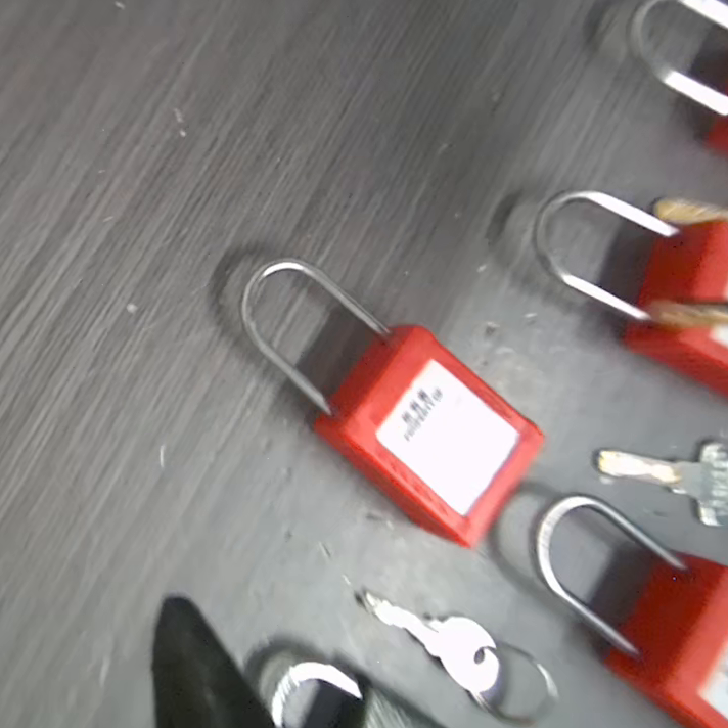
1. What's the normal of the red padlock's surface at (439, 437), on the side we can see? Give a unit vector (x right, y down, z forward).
x=0.45, y=-0.02, z=-0.89
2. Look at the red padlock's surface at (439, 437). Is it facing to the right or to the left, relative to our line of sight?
to the right
